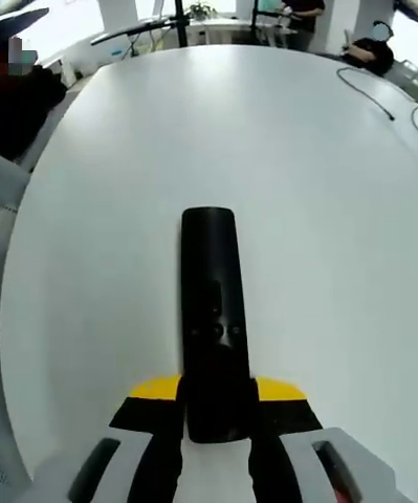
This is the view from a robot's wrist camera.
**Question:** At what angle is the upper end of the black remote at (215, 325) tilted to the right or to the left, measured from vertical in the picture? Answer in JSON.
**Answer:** {"direction": "left", "degrees": 3}

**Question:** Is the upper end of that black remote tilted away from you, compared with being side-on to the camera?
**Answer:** yes

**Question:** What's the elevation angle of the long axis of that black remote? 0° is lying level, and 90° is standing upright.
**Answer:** 2°

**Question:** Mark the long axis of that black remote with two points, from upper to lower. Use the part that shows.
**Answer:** (209, 207) and (220, 442)

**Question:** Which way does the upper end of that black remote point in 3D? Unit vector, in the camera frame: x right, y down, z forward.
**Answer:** x=-0.03, y=-0.88, z=0.47

